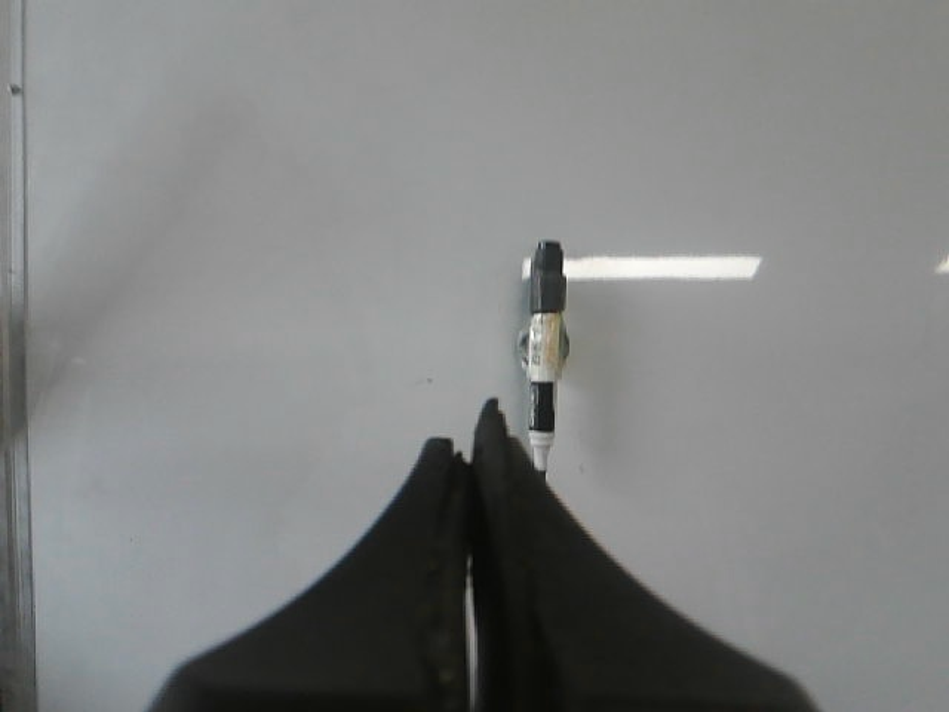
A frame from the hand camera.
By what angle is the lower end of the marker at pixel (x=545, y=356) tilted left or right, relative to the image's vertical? 3 deg left
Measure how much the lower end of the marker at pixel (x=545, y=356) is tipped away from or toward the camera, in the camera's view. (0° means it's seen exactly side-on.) 2 deg away from the camera
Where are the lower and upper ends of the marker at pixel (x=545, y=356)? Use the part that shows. (x=539, y=472) and (x=550, y=242)
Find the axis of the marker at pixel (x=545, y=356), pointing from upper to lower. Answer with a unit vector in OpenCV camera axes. [-0.05, 1.00, 0.04]
